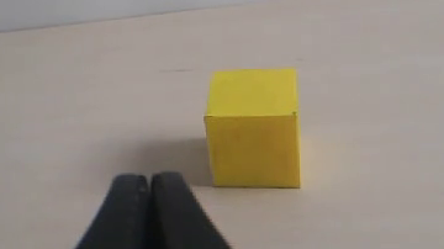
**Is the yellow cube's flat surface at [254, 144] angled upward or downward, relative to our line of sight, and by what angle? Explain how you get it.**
Normal (right, down, forward): [-0.08, 0.59, -0.81]
Result: Downward by 38°

